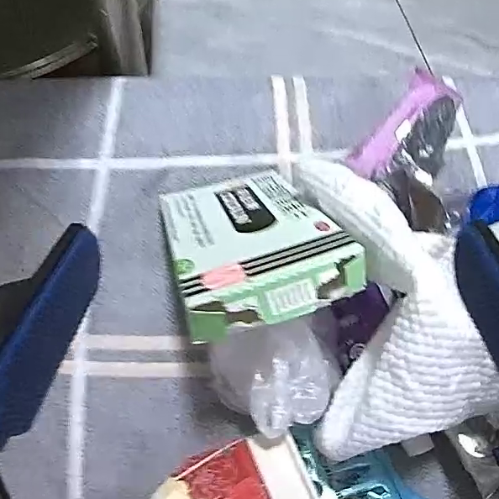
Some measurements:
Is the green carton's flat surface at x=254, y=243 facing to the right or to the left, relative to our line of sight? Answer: left
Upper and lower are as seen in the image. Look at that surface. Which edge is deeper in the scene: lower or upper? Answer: upper
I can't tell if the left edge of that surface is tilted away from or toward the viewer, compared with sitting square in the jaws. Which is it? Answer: away
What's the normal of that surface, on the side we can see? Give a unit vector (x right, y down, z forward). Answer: [-0.21, -0.87, -0.45]
